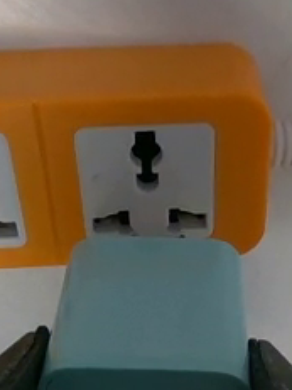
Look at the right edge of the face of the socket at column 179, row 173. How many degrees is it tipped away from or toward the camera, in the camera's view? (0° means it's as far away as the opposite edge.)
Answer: 3° away from the camera
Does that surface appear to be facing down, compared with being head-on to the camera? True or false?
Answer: True
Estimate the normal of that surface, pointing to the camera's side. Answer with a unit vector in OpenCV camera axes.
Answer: x=0.01, y=0.53, z=-0.85
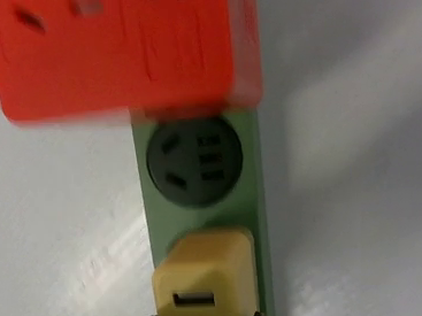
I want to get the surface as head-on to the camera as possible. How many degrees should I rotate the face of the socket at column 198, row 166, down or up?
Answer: Turn it 6° up
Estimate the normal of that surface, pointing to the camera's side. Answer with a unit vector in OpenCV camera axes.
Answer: x=-0.11, y=0.09, z=-0.99
